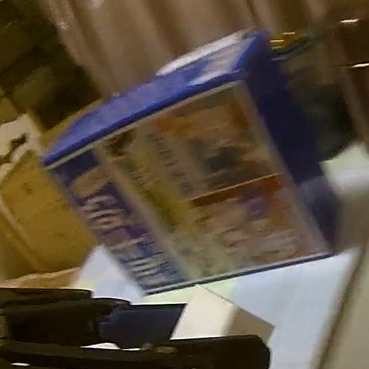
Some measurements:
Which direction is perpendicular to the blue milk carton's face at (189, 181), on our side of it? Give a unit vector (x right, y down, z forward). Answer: x=-0.34, y=0.62, z=-0.71
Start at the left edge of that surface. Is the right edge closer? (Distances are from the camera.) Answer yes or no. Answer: yes
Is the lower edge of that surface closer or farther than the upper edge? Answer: farther
